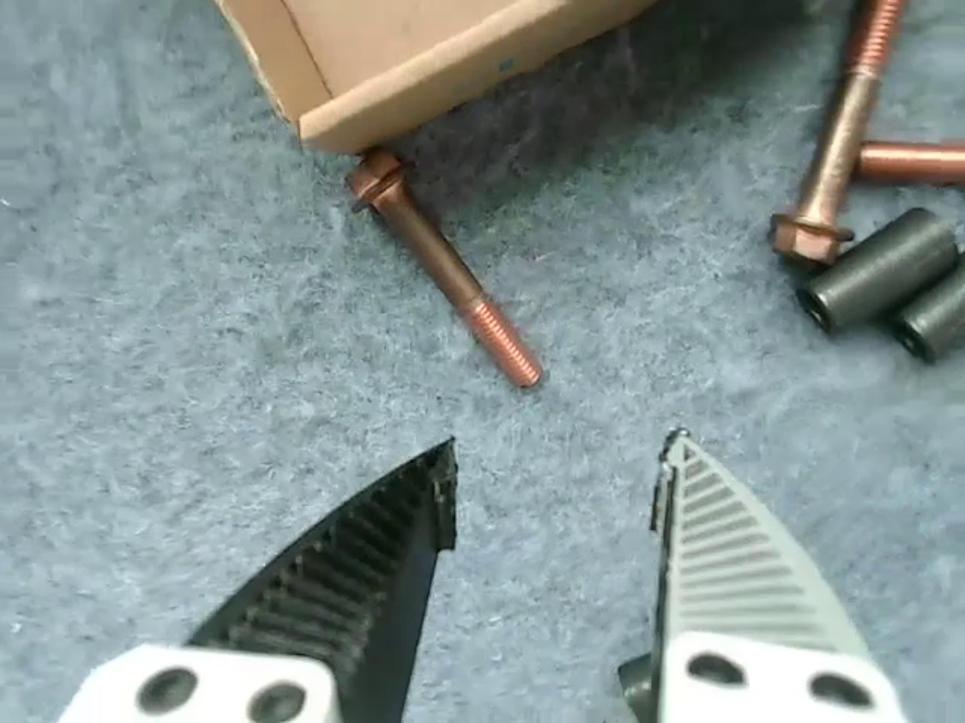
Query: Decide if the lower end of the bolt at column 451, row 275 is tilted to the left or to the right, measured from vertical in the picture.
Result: right
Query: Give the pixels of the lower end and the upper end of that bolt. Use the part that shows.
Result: column 535, row 384 and column 361, row 158
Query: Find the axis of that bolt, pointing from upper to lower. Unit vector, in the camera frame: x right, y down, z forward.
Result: [0.60, 0.76, 0.23]
